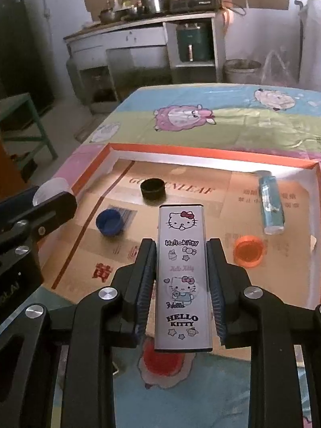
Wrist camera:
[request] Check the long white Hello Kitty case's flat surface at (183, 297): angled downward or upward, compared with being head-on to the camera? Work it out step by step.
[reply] Normal (right, down, forward): x=-0.11, y=-0.57, z=-0.82
Result: Up
